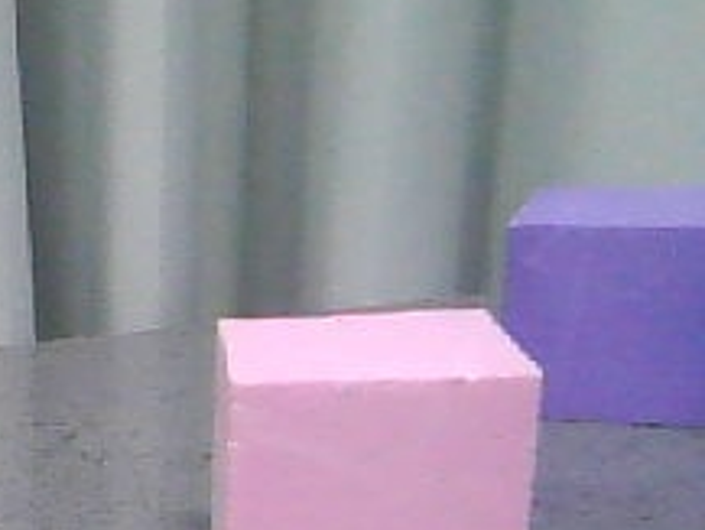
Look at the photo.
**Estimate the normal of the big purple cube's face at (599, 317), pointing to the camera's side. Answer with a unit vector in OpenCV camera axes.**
[-0.23, 0.21, -0.95]

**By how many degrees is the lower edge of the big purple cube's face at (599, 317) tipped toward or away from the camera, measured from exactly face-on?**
away by 14 degrees

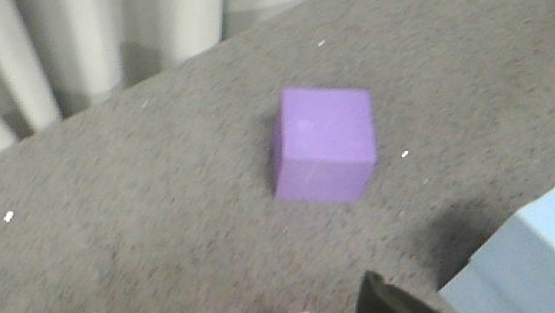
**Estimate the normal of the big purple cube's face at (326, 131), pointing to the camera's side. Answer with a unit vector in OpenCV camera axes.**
[0.13, -0.54, -0.83]

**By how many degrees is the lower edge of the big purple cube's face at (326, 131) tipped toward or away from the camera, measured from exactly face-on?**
toward by 36 degrees

